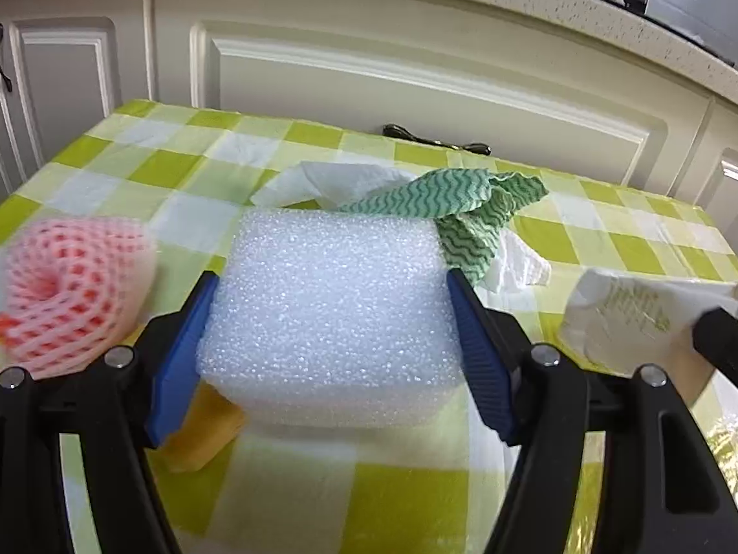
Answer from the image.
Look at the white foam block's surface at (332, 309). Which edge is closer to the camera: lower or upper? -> the lower edge
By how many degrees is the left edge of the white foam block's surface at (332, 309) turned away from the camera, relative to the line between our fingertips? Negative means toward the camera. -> -3
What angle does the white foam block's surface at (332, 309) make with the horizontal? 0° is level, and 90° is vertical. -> 9 degrees
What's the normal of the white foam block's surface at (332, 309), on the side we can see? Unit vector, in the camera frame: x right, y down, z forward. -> [0.13, -0.55, -0.82]
